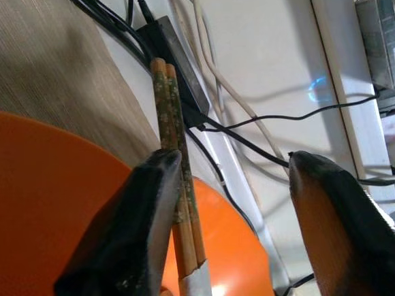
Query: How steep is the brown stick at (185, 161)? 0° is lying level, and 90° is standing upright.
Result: 3°
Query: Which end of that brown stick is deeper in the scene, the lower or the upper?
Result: the upper end
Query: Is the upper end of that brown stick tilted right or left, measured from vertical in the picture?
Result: left
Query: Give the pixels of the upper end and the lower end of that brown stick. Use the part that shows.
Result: (169, 64) and (201, 264)
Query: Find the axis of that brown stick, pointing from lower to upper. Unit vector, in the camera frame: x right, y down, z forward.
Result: [-0.17, -0.93, 0.31]
